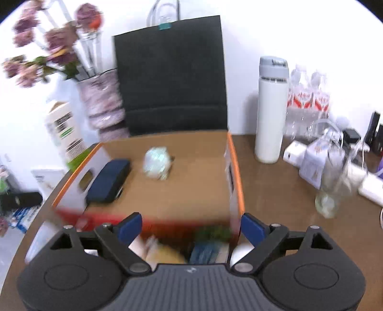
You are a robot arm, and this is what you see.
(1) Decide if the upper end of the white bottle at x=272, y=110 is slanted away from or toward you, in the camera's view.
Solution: Toward
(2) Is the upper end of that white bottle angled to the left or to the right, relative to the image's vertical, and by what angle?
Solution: 4° right
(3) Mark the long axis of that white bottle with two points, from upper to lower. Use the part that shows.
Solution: x=273, y=56 and x=266, y=163
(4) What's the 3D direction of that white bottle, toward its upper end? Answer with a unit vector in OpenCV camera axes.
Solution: [-0.12, -0.83, -0.54]
